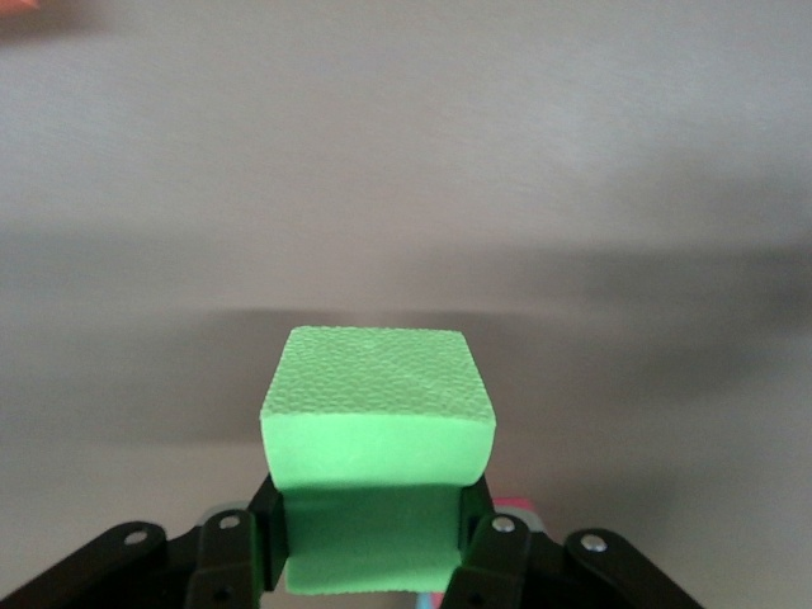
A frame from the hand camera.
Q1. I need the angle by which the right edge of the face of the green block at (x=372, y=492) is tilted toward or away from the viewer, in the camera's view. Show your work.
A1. Normal (right, down, forward): (0.05, 0.28, -0.96)
Result: 0°.

